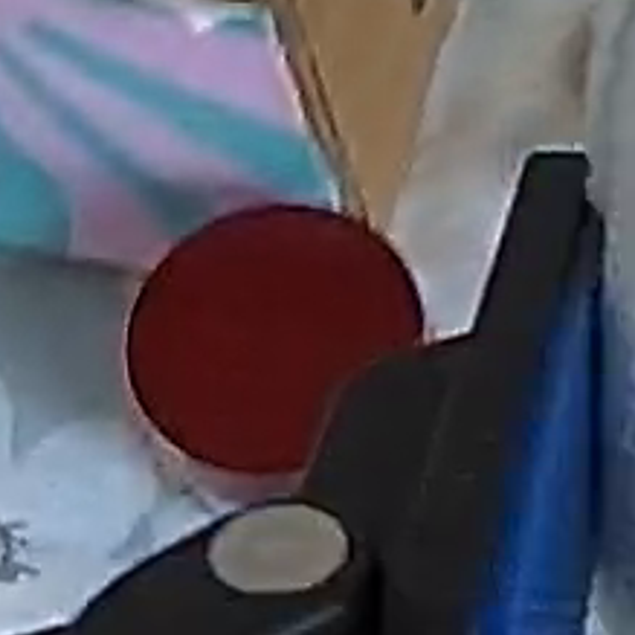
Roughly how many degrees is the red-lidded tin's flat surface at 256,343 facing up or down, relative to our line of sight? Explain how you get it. Normal (right, down, forward): (-0.23, -0.39, -0.89)
Result: Up by 23°.
